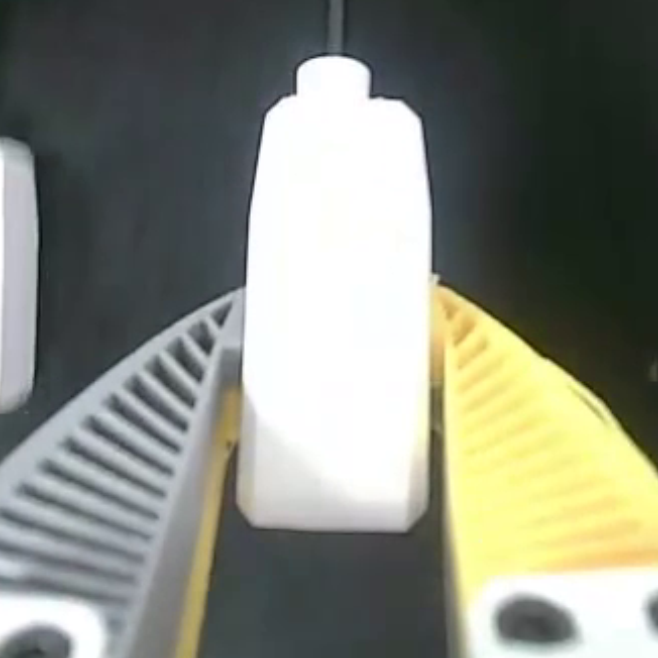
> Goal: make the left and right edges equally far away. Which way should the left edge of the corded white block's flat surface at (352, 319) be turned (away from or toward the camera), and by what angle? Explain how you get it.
Normal (right, down, forward): x=0.03, y=-0.05, z=-1.00
Result: turn it 3 degrees away from the camera
